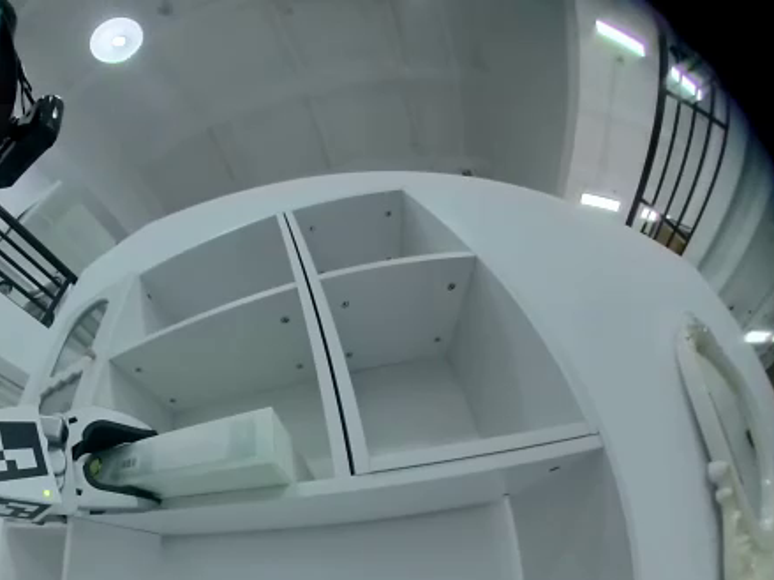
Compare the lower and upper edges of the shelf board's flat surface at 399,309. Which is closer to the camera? upper
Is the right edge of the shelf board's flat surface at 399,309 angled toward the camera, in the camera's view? no
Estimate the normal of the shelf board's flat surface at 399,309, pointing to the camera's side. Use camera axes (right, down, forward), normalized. [0.32, 0.56, -0.76]
